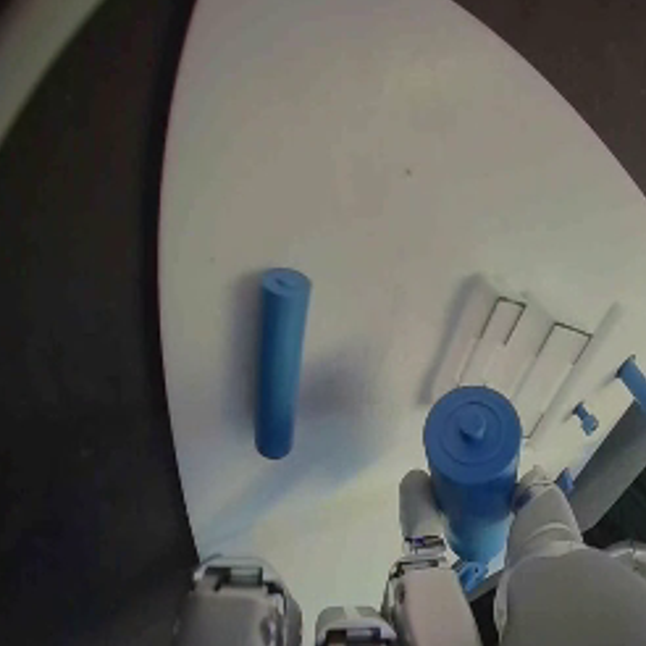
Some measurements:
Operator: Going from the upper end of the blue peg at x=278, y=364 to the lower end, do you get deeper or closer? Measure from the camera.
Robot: deeper
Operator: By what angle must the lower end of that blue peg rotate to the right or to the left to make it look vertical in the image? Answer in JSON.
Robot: {"turn": "right", "degrees": 4}
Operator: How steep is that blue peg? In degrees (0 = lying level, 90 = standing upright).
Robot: 2°
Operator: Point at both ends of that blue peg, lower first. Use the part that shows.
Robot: x=274, y=458 and x=289, y=269
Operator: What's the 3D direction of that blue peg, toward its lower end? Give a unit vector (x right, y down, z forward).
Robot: x=-0.16, y=0.88, z=0.45
